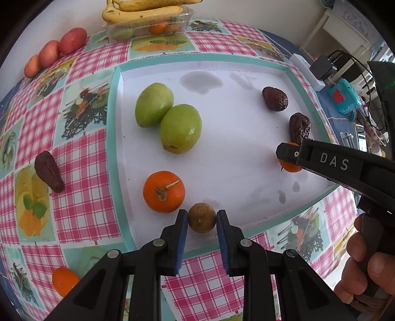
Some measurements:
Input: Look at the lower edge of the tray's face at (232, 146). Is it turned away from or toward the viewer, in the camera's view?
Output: Toward the viewer
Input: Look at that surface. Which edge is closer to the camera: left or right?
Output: The left edge
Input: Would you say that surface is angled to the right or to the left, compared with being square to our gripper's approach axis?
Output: To the right
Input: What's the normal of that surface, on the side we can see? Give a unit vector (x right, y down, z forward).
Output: [0.15, -0.30, -0.94]
